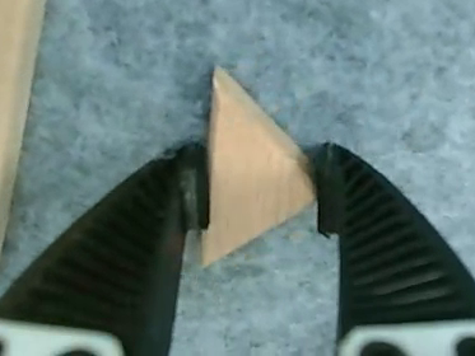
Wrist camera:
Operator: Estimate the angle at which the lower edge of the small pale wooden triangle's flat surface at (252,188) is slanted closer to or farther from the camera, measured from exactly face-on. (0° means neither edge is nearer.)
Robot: 36 deg farther from the camera
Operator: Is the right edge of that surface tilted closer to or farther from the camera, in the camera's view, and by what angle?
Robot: 3 deg closer to the camera
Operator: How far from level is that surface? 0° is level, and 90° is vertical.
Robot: 4 deg
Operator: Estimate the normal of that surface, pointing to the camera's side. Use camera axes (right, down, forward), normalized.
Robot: x=-0.06, y=0.58, z=-0.81
